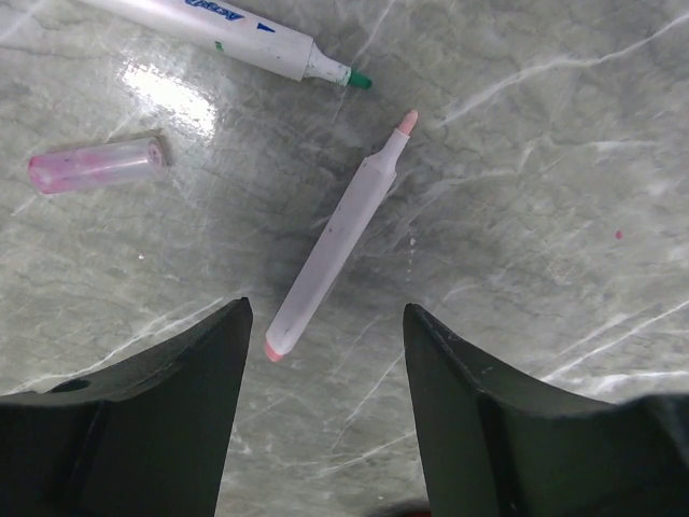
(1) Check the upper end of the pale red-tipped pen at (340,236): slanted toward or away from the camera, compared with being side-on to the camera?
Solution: Toward.
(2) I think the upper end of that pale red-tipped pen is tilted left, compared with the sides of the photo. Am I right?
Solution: No.
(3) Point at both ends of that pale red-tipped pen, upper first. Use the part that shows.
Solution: (414,110) and (268,359)
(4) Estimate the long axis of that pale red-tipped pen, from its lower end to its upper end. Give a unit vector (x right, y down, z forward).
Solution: [0.47, -0.78, -0.42]
